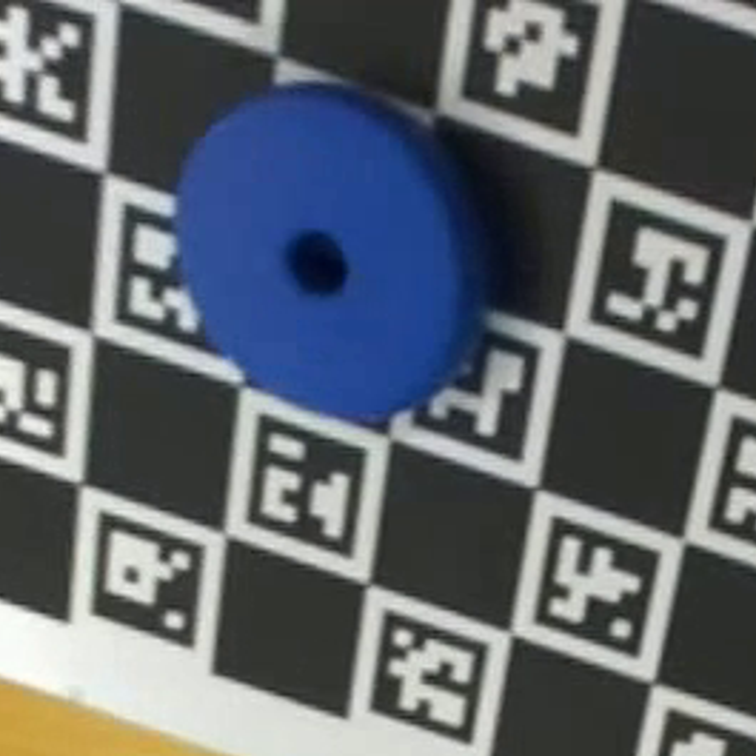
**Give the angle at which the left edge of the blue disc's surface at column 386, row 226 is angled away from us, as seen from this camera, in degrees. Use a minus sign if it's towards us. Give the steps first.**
Normal (right, down, forward): x=-0.46, y=0.17, z=-0.87
Result: 27

